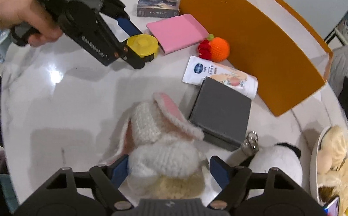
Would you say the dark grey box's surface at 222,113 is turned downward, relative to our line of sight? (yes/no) No.
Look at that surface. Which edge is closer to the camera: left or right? Left.
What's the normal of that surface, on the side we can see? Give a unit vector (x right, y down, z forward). [0.16, -0.43, -0.89]
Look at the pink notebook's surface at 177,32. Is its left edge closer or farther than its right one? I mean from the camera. Closer.
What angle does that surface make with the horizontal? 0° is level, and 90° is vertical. 8 degrees.
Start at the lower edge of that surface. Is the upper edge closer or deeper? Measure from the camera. Deeper.
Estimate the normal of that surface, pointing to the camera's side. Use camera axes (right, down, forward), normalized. [0.21, -0.32, -0.92]
